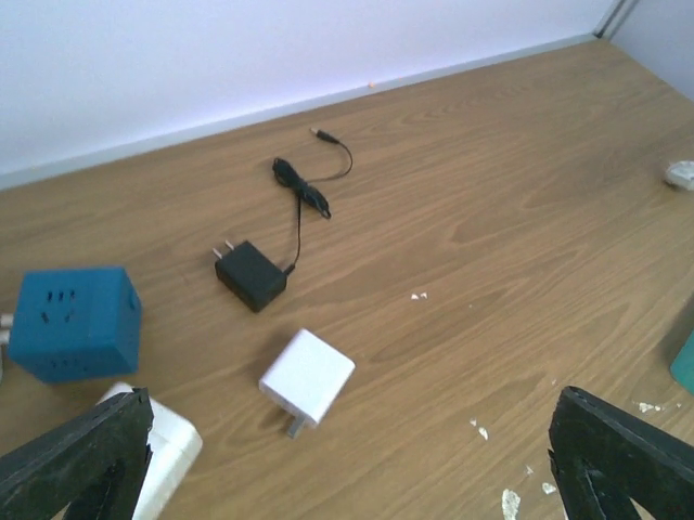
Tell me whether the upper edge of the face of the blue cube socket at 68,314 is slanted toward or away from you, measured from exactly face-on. away from me
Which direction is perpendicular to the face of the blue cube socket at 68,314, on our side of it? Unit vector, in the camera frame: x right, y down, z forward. (0.18, -0.52, -0.84)
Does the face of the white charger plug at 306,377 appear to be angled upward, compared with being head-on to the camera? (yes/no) yes
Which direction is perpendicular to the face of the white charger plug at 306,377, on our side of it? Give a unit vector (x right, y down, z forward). (0.18, -0.54, -0.82)
